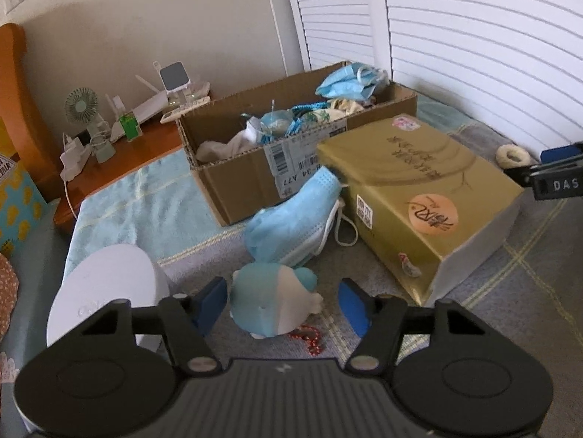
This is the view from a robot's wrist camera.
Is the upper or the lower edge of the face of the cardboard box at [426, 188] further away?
Upper
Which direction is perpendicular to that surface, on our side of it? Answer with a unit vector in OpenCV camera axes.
(-0.19, -0.67, -0.72)
